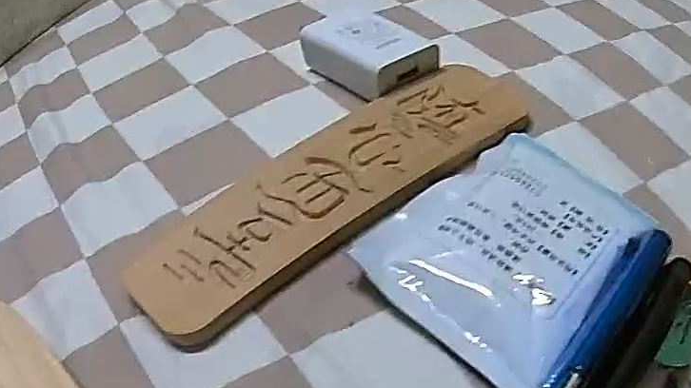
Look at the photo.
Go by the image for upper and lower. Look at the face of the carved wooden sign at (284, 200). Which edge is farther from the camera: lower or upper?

Upper

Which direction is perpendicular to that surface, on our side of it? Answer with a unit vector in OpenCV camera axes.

x=-0.07, y=-0.68, z=-0.73

